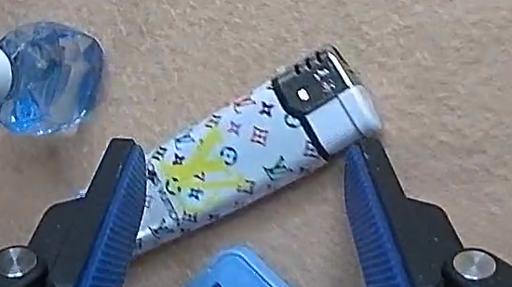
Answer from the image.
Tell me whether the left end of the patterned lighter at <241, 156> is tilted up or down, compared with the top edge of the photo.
down
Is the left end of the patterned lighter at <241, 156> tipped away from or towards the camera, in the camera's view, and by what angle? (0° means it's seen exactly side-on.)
24 degrees away
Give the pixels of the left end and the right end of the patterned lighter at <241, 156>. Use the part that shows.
<120, 228> and <360, 80>
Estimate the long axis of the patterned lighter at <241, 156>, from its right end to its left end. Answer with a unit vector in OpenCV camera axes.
[-0.79, 0.50, 0.35]
